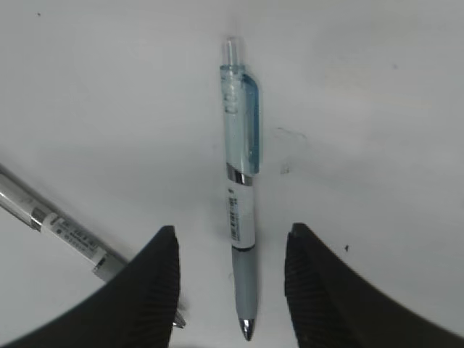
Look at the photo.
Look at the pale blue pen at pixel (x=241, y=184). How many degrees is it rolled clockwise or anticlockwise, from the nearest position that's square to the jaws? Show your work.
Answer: Ends: upper (x=236, y=37); lower (x=247, y=340)
Axis, lower to upper (right, down, forward): x=-0.04, y=-0.95, z=-0.30
Fingers: x=-0.02, y=-0.45, z=0.89
Result: anticlockwise by 3°
